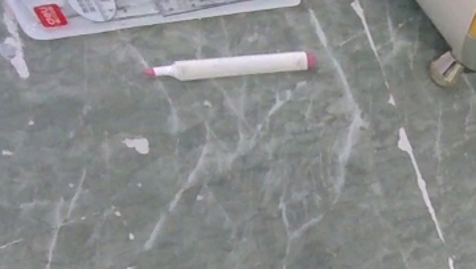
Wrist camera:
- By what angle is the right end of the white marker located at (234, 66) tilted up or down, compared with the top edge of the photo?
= up by 4°
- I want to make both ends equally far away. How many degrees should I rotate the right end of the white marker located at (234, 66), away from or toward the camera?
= turn it toward the camera by 15°
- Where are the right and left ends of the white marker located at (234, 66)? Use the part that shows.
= (315, 60) and (145, 73)
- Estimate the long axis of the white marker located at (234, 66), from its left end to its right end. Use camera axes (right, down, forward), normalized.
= [0.95, -0.21, 0.24]
